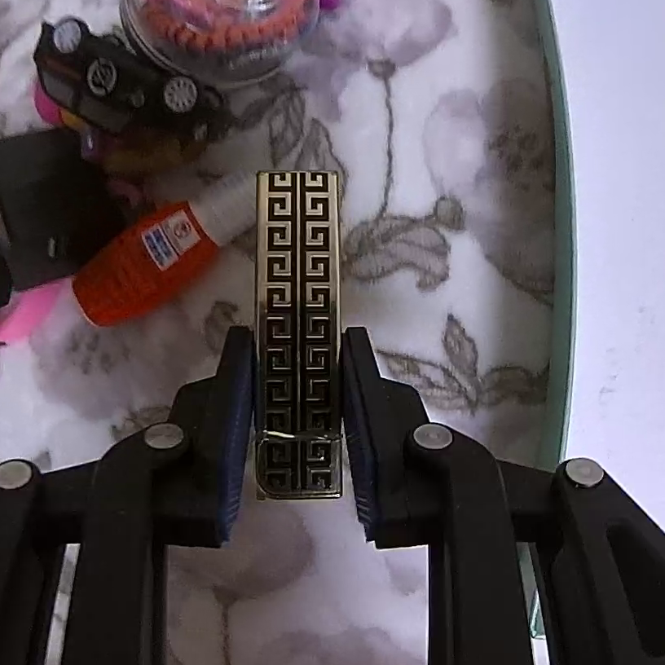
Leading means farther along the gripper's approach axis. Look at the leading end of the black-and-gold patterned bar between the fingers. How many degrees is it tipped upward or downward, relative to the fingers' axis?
upward by 61 deg

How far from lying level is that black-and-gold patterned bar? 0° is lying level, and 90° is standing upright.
3 deg

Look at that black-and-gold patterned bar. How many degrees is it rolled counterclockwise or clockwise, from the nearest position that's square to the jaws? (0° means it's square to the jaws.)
0 deg

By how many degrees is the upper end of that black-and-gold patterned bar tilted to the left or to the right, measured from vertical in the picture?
0 deg

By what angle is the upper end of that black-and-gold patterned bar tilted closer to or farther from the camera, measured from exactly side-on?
0 deg

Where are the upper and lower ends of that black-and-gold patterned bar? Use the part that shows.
(298, 170) and (298, 500)

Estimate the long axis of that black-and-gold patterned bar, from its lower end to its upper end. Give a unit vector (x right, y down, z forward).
(-0.01, -1.00, 0.01)

